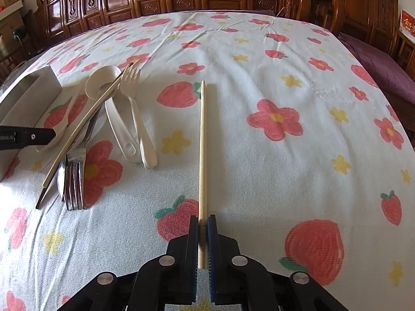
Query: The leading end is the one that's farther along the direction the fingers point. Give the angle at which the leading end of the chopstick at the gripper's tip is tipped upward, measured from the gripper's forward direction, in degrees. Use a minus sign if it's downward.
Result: 43
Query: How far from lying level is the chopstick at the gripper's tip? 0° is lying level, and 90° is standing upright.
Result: 1 deg.
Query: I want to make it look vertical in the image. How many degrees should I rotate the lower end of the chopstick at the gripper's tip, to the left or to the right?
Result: 0 deg.
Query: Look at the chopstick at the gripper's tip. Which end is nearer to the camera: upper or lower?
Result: The lower end.
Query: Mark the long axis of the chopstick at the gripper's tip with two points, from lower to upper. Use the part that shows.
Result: (202,268) and (203,81)
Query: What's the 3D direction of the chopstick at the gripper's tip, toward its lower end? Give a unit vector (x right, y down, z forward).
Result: (0.01, 0.79, -0.61)
